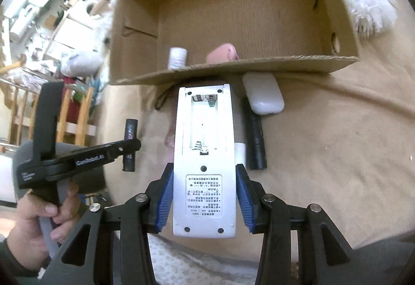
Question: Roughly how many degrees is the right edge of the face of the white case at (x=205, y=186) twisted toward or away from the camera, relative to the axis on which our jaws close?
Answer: Toward the camera by 2°.

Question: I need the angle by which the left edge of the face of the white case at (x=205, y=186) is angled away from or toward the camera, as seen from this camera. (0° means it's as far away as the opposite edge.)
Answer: Away from the camera by 2°.

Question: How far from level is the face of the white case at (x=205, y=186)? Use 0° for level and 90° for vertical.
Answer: 28°.

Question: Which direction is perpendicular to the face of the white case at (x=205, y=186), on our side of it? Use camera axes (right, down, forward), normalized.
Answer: (-0.02, -0.32, -0.95)

